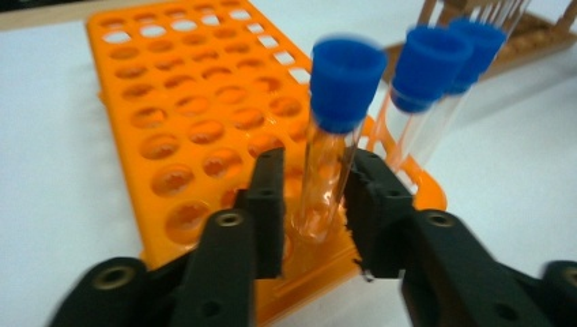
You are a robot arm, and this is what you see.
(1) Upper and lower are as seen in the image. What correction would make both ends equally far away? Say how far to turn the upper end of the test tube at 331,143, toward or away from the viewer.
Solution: Turn it 51° away from the viewer
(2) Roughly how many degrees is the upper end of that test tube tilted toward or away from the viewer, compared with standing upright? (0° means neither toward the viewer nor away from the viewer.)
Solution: 1° away from the viewer
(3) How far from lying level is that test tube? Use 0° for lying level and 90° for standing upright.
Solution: 88°
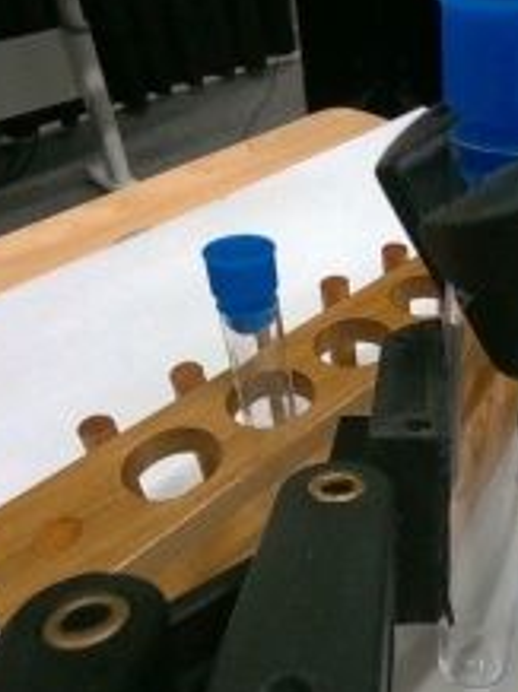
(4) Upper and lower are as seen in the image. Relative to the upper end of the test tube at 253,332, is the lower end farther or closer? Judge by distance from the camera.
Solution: Farther
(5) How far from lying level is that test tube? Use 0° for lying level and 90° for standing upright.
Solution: 86°
